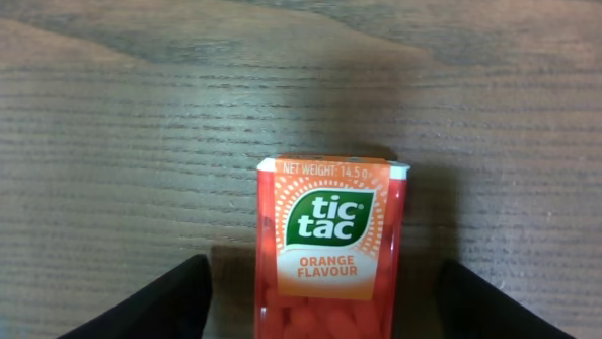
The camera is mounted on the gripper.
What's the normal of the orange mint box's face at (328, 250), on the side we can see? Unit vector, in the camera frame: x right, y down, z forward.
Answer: [-0.09, 0.10, -0.99]
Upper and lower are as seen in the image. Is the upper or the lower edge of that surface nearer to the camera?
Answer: Upper
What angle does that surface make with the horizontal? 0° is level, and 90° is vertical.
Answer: 0 deg
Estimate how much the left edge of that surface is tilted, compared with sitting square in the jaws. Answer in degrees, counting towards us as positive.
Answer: 2
